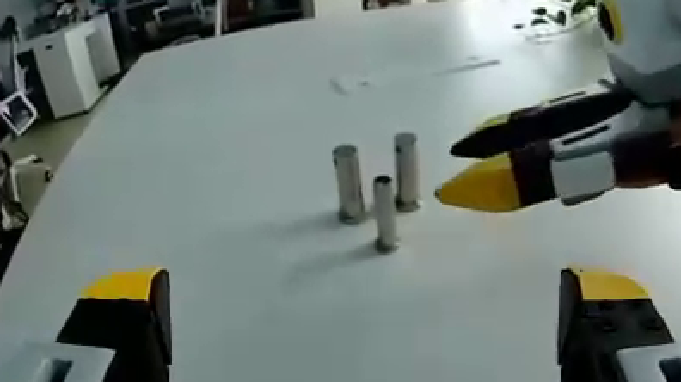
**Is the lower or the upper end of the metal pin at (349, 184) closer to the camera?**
the upper end

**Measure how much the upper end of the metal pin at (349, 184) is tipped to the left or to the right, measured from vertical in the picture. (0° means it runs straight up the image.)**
7° to the left

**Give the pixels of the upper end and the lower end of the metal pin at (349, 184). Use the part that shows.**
(344, 145) and (354, 223)

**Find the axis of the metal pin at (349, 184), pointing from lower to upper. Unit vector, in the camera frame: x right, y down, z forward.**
x=-0.11, y=-0.79, z=-0.60

